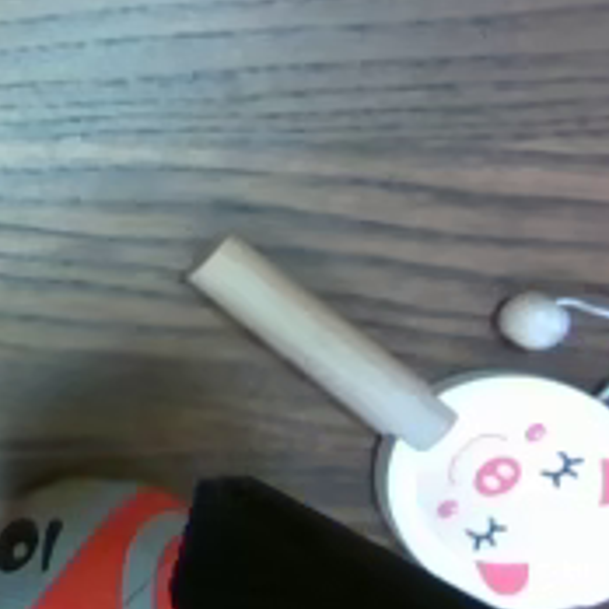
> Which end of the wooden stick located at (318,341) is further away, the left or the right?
The right end.
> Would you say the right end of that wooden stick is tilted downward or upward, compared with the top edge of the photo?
Downward.
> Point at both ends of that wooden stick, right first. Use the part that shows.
(440,438) and (209,254)
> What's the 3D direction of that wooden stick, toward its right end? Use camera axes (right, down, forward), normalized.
x=0.74, y=0.65, z=0.19
